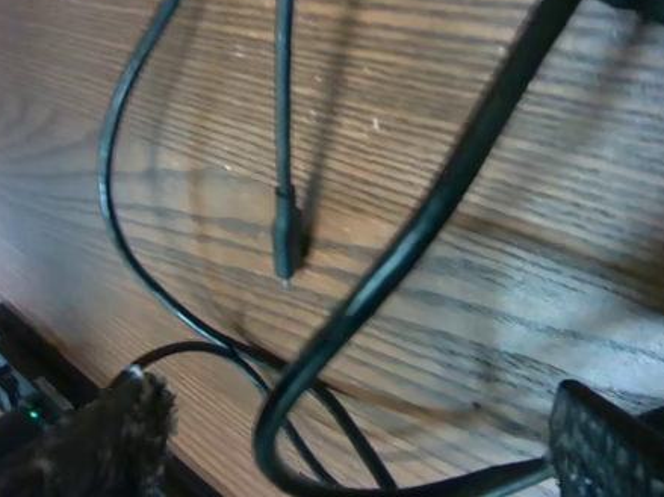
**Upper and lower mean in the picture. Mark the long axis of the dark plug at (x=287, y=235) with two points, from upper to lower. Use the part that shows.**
(x=287, y=186) and (x=287, y=284)

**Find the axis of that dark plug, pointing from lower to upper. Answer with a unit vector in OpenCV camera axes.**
[0.04, -0.86, -0.51]

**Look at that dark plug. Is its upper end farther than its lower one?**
no

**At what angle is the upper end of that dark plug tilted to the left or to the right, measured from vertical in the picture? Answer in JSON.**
{"direction": "none", "degrees": 0}

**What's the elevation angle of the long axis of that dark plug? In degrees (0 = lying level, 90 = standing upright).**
0 degrees

